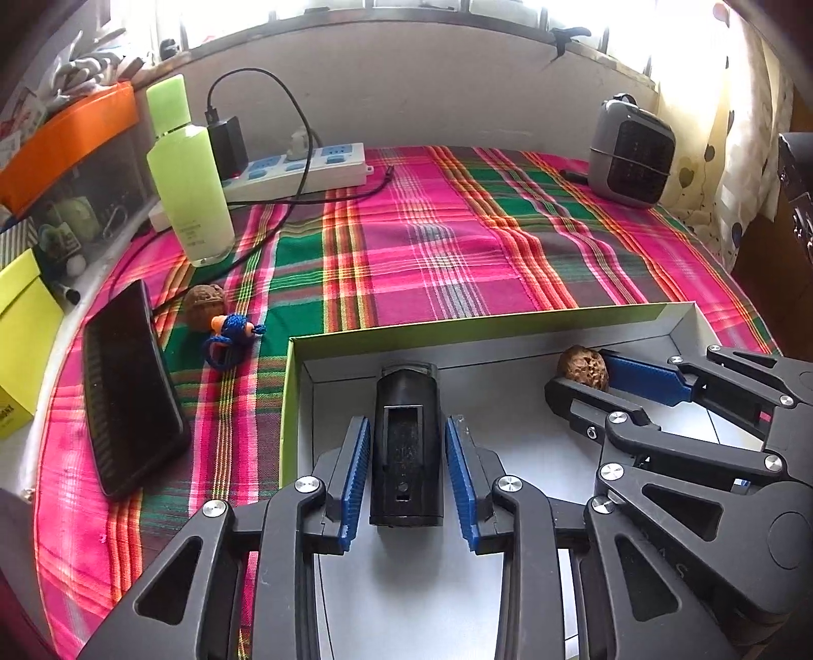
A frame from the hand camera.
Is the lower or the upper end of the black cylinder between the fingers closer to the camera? the lower end
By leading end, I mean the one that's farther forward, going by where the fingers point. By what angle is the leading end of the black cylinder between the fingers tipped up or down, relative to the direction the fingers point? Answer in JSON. {"direction": "up", "degrees": 42}
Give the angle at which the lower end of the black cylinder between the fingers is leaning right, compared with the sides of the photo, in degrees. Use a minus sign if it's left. -2
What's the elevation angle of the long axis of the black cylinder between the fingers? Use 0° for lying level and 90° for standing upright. 4°
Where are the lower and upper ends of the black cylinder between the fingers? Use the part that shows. (406, 527) and (412, 362)
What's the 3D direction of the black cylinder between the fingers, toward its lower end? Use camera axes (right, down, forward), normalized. x=-0.04, y=0.82, z=-0.58
